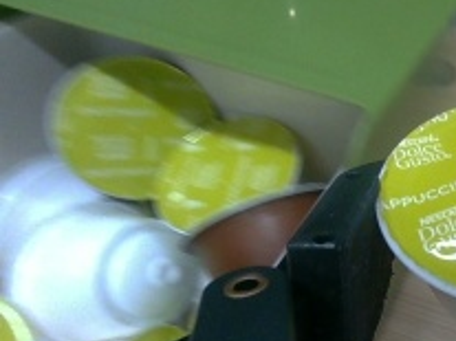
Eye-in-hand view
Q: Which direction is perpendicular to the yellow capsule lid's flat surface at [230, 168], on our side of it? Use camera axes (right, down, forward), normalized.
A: [-0.43, -0.56, -0.71]
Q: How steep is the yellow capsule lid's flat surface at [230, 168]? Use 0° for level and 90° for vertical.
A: 17 degrees
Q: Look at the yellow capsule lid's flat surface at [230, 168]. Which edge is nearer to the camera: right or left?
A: The right edge
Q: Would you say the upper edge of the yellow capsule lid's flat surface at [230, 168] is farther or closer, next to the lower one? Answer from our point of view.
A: Farther
